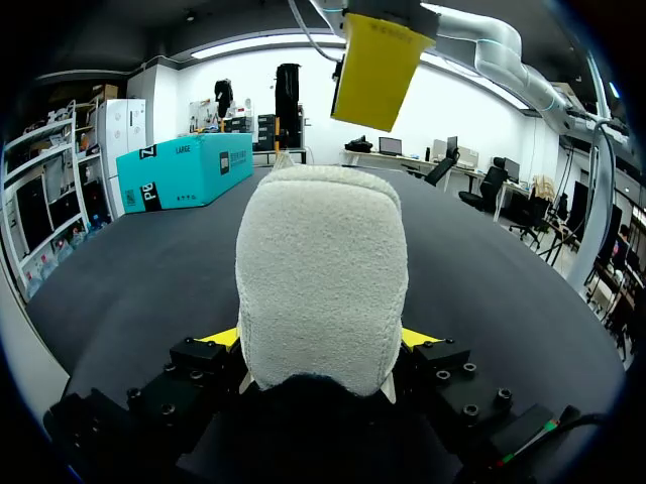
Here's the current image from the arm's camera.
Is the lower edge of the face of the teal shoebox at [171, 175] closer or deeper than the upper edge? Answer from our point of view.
Deeper.
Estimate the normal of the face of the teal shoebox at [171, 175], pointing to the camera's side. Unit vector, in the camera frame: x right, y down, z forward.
(0.06, 0.48, -0.88)
